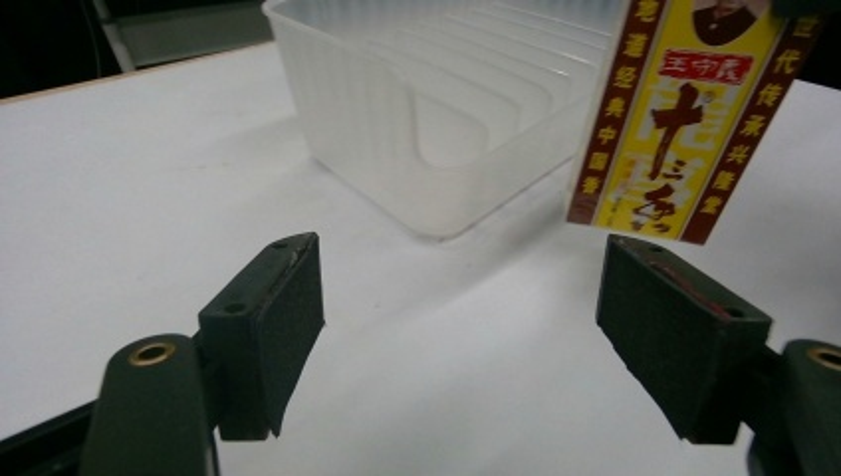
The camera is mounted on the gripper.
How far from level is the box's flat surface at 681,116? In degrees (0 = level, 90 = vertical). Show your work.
Normal (right, down, forward): x=-0.27, y=0.55, z=-0.79
Up: x=0.02, y=-0.72, z=-0.69
Result: 82°
